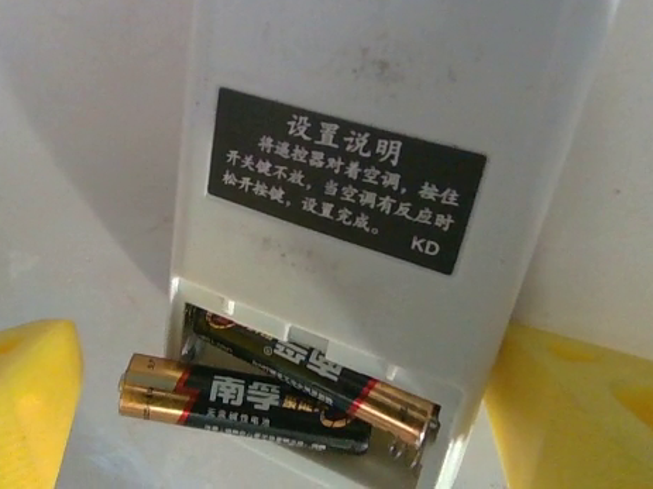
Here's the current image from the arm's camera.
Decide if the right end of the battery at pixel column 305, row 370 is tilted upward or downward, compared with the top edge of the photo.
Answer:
Down.
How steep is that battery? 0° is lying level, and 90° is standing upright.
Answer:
2 degrees.
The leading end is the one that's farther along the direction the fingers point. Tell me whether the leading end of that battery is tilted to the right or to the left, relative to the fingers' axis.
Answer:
Left.
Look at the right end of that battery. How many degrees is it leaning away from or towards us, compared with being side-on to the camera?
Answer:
10 degrees towards.
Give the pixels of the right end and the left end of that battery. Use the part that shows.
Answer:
column 436, row 432 and column 184, row 313
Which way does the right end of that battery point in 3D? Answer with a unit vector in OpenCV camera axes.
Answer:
x=0.92, y=0.34, z=-0.22
